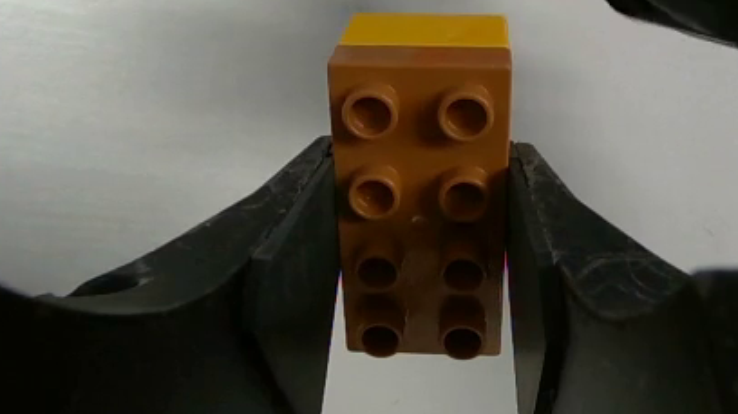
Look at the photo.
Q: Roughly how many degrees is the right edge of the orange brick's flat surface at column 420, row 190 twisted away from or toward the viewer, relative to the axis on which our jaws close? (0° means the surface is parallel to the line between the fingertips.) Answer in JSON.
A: {"direction": "none", "degrees": 0}
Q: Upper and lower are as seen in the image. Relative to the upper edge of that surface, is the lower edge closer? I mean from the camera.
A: No.
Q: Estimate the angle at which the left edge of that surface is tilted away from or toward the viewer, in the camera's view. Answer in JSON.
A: {"direction": "away", "degrees": 4}
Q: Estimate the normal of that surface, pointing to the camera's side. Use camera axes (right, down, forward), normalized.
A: [-0.12, 0.54, -0.84]
